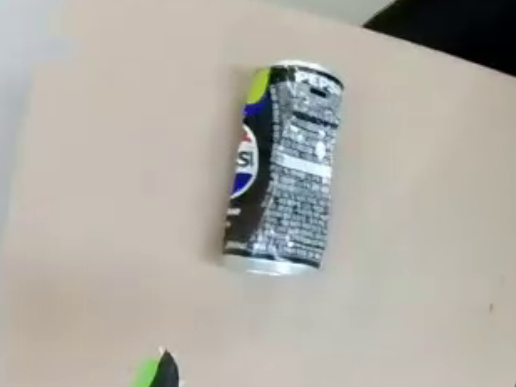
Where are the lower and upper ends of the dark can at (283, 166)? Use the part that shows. (270, 273) and (296, 60)
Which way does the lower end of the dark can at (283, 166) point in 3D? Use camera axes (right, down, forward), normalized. [-0.12, 0.99, -0.11]
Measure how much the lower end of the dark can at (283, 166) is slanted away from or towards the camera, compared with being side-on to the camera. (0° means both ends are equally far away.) towards by 9°
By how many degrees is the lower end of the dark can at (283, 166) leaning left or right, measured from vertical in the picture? left by 7°
